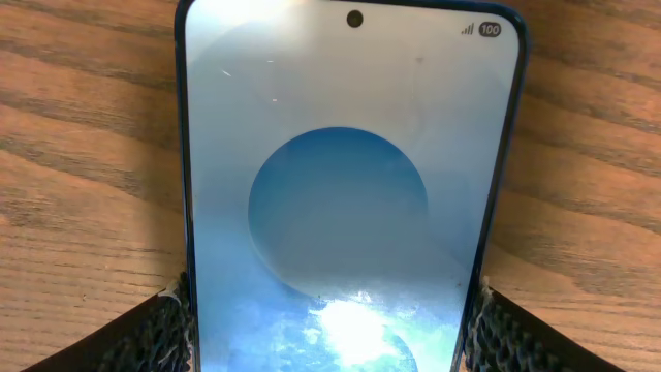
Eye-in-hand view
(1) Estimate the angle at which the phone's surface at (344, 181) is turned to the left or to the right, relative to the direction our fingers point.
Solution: 1 deg right
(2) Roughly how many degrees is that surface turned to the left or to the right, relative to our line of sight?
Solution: 3 deg right
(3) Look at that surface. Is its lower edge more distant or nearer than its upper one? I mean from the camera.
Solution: more distant
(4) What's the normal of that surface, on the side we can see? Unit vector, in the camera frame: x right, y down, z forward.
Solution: [0.02, 0.31, -0.95]
